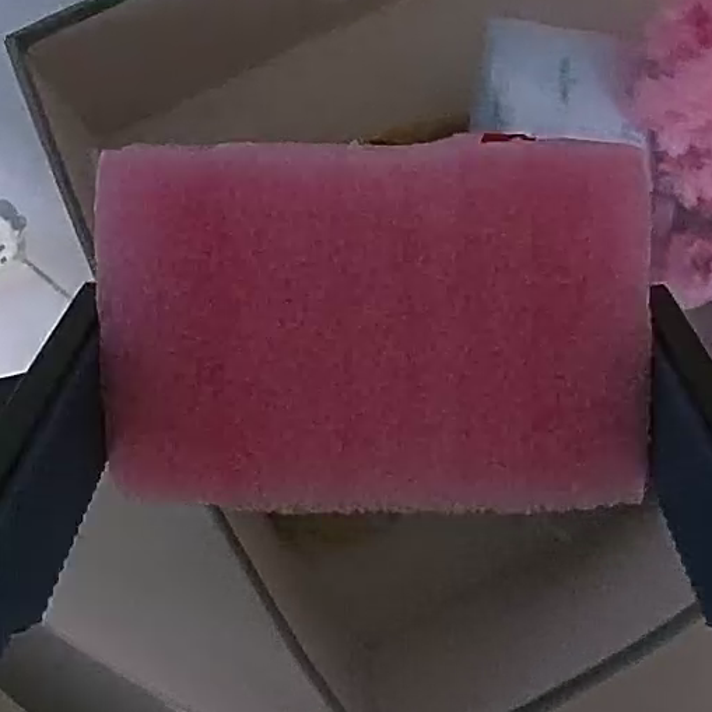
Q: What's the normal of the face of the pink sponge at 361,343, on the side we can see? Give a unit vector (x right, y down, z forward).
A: [-0.01, 0.15, -0.99]
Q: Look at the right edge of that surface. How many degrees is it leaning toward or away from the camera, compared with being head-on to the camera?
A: 0 degrees
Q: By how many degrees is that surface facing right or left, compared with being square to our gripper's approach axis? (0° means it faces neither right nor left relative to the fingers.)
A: 0 degrees
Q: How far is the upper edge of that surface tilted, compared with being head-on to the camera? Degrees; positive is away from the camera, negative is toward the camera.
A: -8
